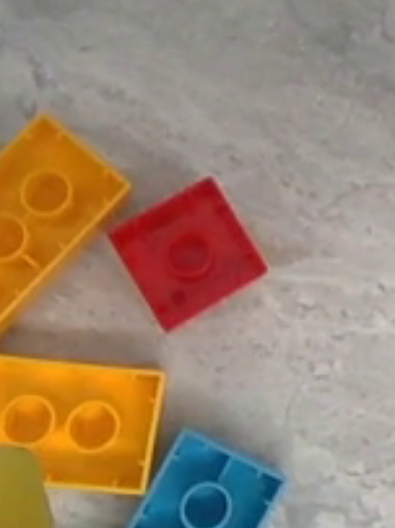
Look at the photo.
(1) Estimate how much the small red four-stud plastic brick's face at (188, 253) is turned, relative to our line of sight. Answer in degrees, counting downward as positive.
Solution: -2
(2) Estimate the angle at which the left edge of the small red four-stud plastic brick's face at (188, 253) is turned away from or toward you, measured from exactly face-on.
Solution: Toward by 4 deg.
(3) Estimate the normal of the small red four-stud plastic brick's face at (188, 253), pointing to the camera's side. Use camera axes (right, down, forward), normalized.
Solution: [0.08, -0.03, -1.00]
